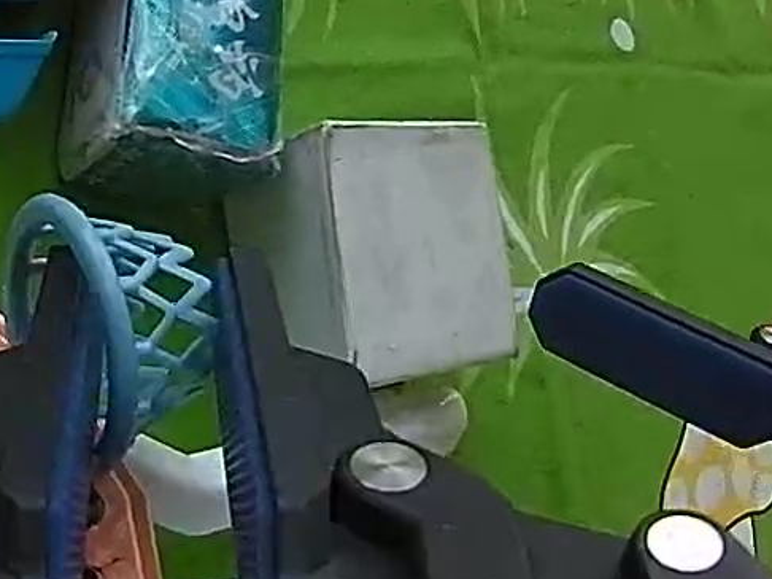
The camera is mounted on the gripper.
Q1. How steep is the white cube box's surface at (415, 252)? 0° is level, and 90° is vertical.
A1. 7°

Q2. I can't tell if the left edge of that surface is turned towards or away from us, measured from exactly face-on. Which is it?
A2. towards

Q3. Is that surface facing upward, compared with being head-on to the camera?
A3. yep

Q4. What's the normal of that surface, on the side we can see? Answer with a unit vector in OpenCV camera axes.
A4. (0.58, -0.28, -0.76)

